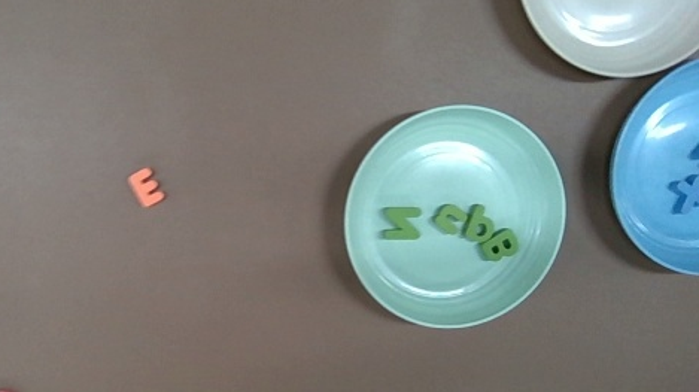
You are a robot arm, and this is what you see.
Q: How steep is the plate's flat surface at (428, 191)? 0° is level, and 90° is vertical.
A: 1 degree
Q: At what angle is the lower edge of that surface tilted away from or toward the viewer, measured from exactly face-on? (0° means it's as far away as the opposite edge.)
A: 5 degrees away
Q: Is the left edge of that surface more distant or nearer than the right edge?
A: Nearer
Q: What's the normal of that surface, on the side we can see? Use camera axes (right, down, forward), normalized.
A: [0.24, 0.08, -0.97]
